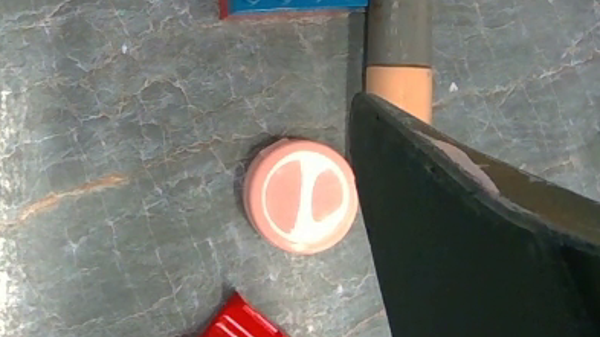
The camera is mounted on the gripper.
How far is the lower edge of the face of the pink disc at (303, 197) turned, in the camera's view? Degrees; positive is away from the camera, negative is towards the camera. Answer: 9
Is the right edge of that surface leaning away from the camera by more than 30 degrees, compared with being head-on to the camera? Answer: No.
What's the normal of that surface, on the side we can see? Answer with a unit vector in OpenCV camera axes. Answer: [0.30, 0.10, -0.95]
